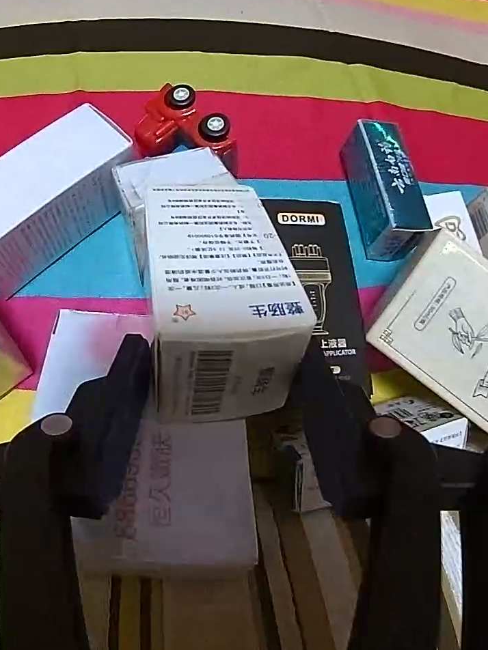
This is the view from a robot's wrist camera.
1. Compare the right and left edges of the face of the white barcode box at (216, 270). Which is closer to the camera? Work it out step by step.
Normal (right, down, forward): x=0.15, y=-0.66, z=-0.74
Result: left
